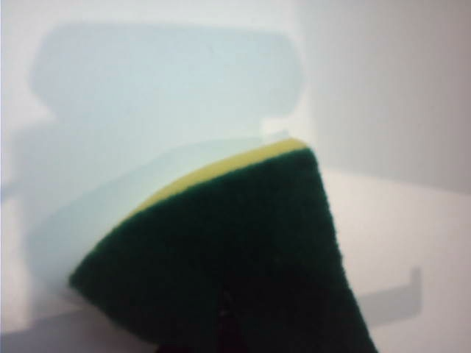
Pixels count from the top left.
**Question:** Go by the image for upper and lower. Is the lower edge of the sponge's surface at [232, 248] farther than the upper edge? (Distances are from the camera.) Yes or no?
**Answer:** yes

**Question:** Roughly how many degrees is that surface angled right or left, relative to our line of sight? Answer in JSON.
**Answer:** {"direction": "right", "degrees": 12}

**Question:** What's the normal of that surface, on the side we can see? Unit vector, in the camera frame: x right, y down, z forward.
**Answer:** (0.20, 0.13, -0.97)

